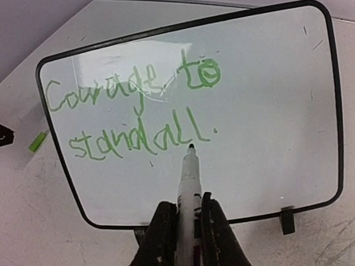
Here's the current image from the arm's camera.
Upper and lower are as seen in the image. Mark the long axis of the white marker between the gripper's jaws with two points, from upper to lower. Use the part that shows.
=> [191, 144] and [187, 265]
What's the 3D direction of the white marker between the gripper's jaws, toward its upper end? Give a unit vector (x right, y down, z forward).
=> x=0.06, y=-0.38, z=0.92
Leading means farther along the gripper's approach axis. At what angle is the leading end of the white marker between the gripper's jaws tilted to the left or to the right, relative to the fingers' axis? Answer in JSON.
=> {"direction": "right", "degrees": 2}
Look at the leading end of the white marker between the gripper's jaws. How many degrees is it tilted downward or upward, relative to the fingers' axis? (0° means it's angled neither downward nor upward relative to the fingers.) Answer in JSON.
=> {"direction": "down", "degrees": 16}
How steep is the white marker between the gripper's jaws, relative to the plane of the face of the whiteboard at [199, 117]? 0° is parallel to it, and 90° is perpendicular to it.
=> 84°
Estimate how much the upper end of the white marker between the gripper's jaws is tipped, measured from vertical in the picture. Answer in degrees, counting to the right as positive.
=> 2
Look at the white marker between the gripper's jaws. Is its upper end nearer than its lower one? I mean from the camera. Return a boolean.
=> false
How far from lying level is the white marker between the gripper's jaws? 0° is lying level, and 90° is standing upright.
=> 32°
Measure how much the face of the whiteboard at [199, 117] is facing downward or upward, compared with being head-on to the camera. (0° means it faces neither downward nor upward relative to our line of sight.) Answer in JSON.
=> {"direction": "down", "degrees": 19}
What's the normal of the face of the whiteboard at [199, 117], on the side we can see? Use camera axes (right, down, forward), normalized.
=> x=-0.16, y=0.38, z=-0.91
